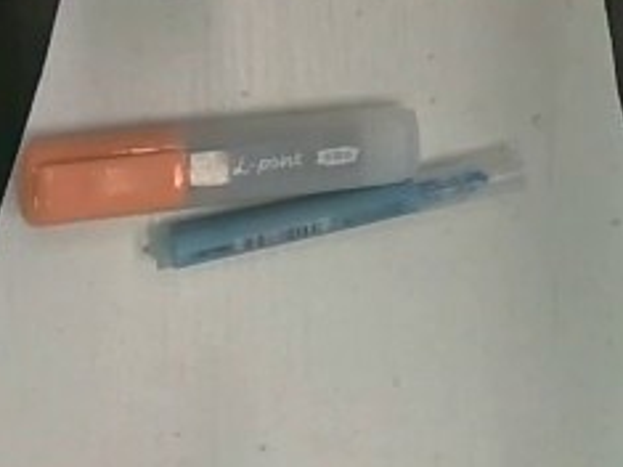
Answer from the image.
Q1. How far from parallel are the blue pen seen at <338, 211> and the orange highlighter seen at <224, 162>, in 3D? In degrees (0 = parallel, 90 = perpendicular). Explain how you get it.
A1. Ends: left <148, 255>; right <523, 167>
Axis, right to left (right, down, forward): (-0.94, 0.21, -0.28)
Other ends: right <418, 136>; left <19, 188>
Other axis, left to right: (0.94, -0.14, 0.32)
Result: 5 deg

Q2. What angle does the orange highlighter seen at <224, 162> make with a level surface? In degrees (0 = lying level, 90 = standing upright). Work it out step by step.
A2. Ends: right <418, 136>; left <19, 188>
Axis, left to right (right, down, forward): (0.94, -0.14, 0.32)
Up: (0.26, 0.29, -0.92)
Result: 5 deg

